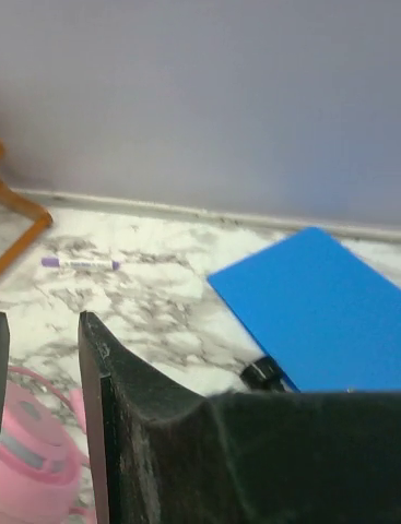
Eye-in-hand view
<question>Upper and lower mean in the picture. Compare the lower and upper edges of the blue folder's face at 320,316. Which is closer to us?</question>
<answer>the lower edge</answer>
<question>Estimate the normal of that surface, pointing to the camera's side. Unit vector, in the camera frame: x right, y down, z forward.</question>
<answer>[-0.12, -0.65, -0.75]</answer>
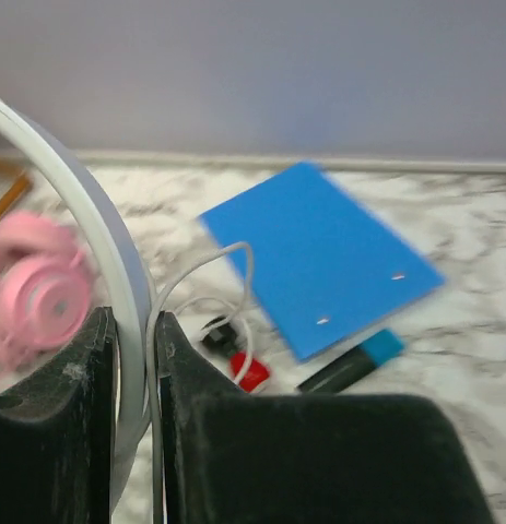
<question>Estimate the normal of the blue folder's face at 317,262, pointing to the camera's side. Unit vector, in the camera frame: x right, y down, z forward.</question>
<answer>[-0.13, -0.57, -0.81]</answer>
